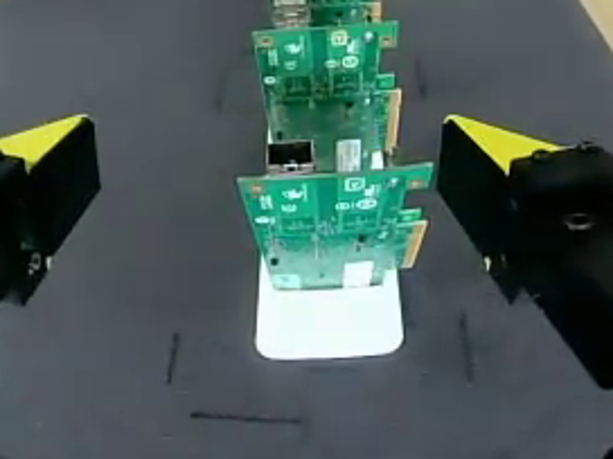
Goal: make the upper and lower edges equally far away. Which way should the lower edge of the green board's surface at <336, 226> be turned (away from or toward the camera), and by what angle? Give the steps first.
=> Normal (right, down, forward): x=0.01, y=0.89, z=-0.45
Result: Turn it toward the camera by 63°
